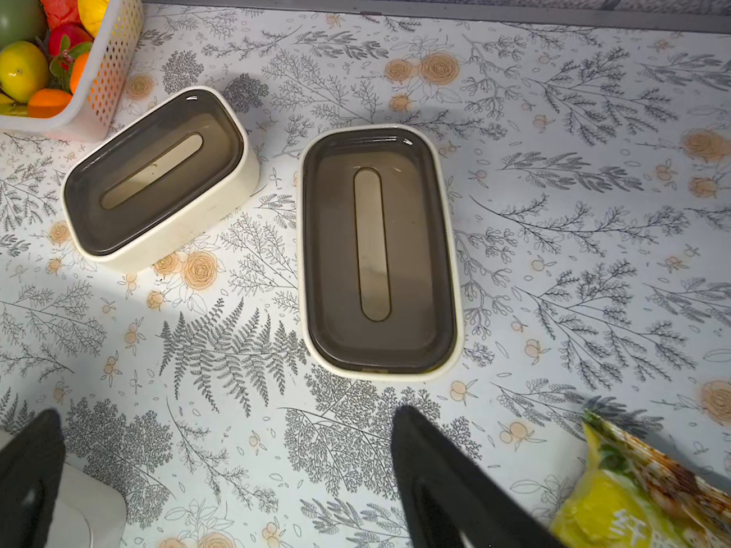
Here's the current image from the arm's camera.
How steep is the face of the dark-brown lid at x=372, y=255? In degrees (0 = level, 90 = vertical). 2°
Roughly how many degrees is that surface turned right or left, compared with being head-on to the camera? Right by 5°
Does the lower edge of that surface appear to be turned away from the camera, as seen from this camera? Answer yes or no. No
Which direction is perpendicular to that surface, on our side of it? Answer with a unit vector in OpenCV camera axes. x=0.08, y=-0.20, z=-0.98
